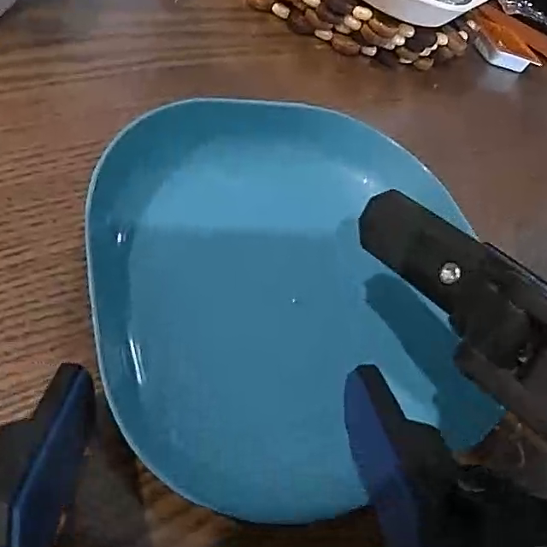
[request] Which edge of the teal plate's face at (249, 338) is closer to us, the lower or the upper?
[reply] The lower edge
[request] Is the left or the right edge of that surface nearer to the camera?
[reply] The left edge
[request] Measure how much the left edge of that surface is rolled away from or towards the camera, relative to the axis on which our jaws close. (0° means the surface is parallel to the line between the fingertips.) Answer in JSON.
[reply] {"direction": "towards", "degrees": 14}
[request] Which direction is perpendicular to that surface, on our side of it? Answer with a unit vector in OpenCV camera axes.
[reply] x=0.32, y=-0.49, z=-0.81
